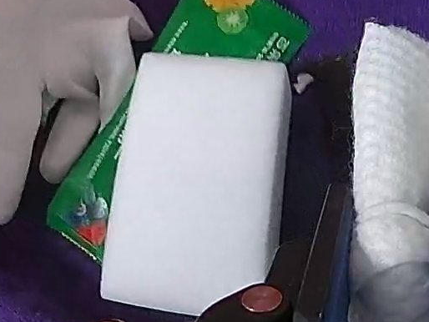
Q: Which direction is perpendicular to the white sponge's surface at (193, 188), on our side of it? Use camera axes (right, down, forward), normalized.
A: (-0.30, -0.30, -0.90)
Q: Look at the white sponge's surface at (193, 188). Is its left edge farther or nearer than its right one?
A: Farther.
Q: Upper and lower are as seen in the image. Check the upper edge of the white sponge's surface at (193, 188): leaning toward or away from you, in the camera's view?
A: Away.
